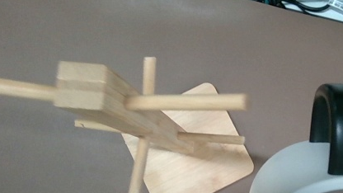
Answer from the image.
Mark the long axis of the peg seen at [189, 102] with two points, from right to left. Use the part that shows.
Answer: [248, 101] and [126, 103]
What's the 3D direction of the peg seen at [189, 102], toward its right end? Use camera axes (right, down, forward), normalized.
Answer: [0.81, -0.04, -0.59]
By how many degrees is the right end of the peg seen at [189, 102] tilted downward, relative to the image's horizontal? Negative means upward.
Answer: -1
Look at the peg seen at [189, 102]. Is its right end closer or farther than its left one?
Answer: Closer
